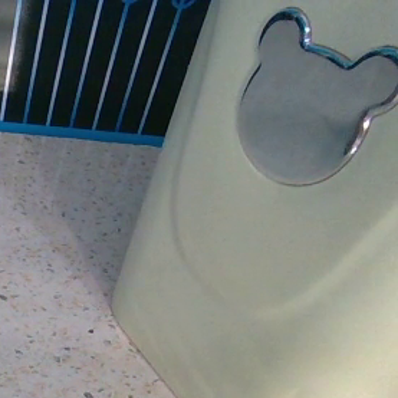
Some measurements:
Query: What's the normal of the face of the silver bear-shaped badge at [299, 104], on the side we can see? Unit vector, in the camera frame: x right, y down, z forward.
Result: (-0.73, 0.09, -0.67)
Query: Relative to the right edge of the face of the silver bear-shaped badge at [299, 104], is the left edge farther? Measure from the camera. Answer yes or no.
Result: Yes.
